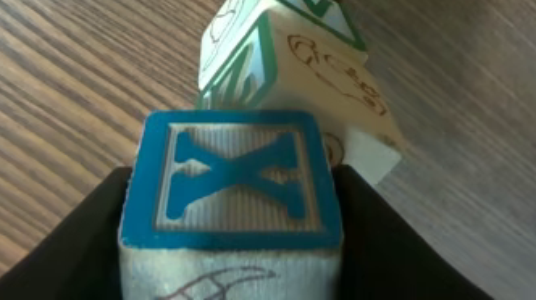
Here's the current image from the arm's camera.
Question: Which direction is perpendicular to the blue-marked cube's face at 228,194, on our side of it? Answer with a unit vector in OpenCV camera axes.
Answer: x=0.06, y=-0.67, z=-0.74

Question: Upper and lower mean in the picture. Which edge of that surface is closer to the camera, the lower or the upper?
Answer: lower

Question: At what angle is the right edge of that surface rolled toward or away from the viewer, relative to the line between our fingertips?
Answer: away by 1°

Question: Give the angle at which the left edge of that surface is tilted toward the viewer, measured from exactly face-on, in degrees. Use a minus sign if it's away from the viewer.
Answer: 1

